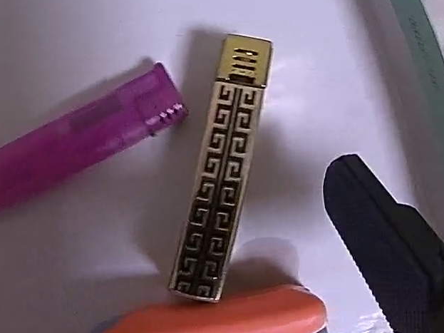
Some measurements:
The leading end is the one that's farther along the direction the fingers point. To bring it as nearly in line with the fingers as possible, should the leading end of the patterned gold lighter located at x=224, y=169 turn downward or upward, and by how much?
Turn it 52 degrees downward
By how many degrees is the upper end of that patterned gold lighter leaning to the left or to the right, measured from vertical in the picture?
12 degrees to the right
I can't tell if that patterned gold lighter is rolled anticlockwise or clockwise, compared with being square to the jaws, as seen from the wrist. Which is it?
Clockwise
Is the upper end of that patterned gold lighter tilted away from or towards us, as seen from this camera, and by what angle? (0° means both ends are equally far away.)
8 degrees away from us
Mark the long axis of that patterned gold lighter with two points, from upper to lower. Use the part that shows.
x=247, y=36 and x=193, y=298
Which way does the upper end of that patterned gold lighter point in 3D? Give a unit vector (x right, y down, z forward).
(0.19, -0.97, 0.13)
